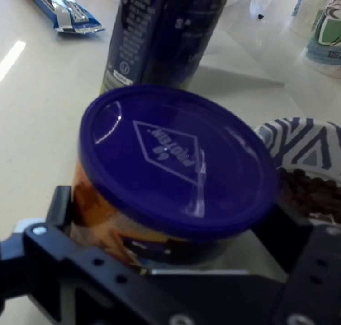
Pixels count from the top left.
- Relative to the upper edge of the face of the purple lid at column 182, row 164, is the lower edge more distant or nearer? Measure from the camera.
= Nearer
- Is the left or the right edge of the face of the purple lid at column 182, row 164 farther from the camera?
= Right
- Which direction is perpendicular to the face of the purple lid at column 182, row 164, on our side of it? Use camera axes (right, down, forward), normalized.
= (0.31, -0.67, -0.67)
